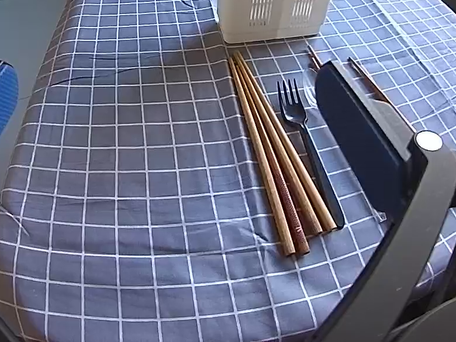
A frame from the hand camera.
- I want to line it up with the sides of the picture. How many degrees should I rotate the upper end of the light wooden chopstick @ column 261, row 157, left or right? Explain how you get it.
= Ends: upper column 229, row 57; lower column 290, row 254
Result: turn it right by 17 degrees
